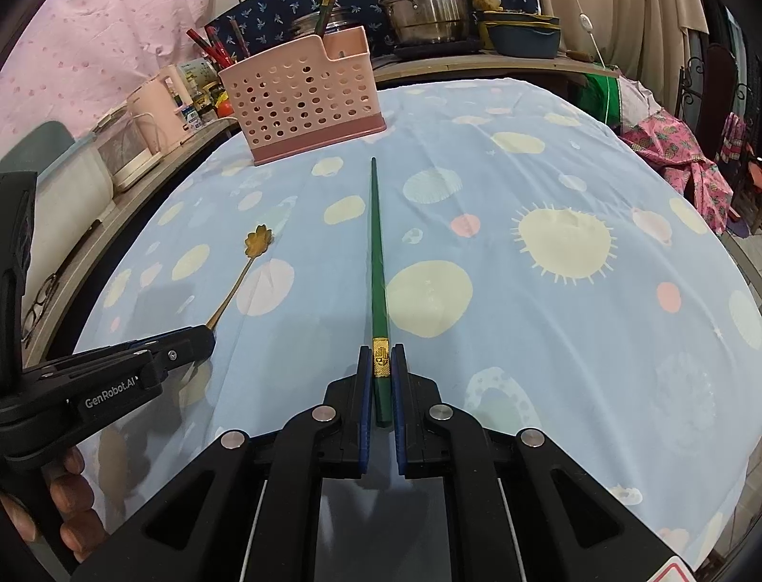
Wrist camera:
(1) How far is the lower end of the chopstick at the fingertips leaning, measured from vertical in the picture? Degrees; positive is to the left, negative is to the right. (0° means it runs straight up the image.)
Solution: -2
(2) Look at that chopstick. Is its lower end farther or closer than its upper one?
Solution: Closer
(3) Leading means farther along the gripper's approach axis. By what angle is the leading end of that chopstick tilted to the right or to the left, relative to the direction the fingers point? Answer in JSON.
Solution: {"direction": "left", "degrees": 3}
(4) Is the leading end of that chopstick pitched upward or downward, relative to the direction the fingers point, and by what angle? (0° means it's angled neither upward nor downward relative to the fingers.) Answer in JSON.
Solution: {"direction": "up", "degrees": 31}
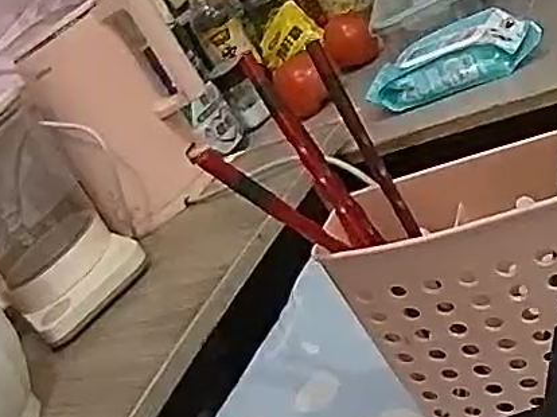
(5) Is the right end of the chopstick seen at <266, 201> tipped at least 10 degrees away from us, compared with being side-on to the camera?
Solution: Yes
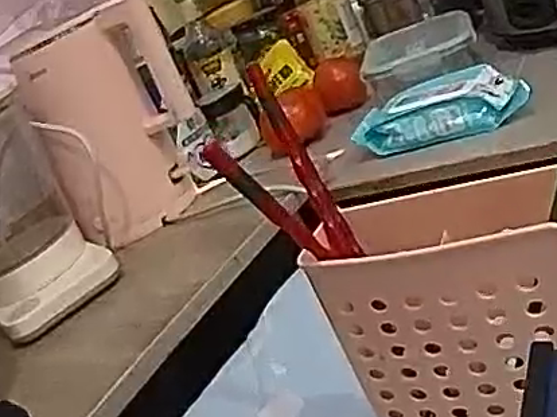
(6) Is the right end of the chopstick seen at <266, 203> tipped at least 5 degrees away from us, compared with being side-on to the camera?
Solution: Yes
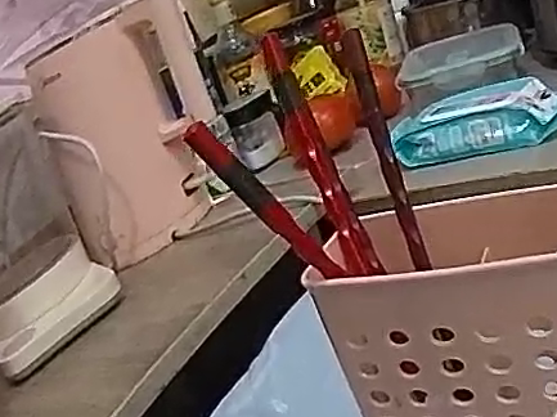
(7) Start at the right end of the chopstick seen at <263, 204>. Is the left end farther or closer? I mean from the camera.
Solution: Closer
